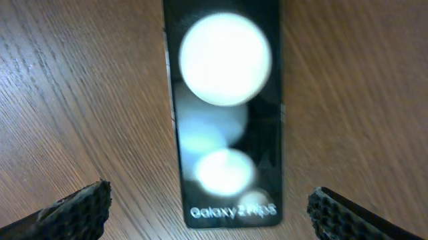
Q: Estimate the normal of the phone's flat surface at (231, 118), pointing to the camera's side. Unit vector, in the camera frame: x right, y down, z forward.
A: [-0.04, 0.15, -0.99]
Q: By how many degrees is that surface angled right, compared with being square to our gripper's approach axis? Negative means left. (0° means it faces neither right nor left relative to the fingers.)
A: -2
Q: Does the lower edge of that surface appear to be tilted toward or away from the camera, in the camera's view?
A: Away.
